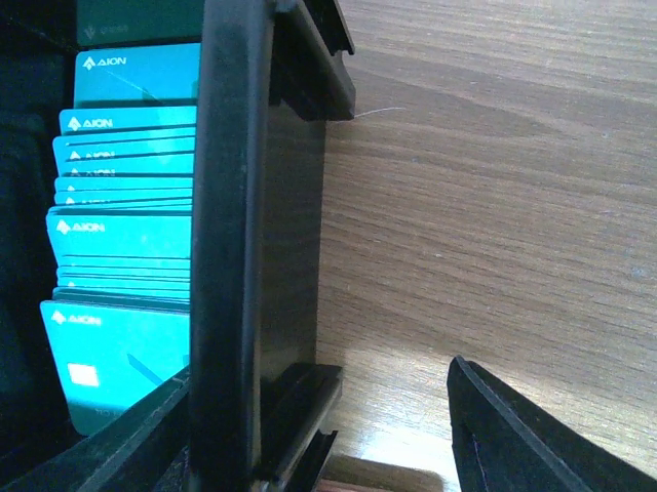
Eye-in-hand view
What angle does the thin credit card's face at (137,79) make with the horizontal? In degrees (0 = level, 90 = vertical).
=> 7 degrees
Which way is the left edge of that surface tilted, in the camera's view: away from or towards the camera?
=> away from the camera
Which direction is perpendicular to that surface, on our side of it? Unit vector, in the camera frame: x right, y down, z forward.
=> (-0.14, -0.06, -0.99)
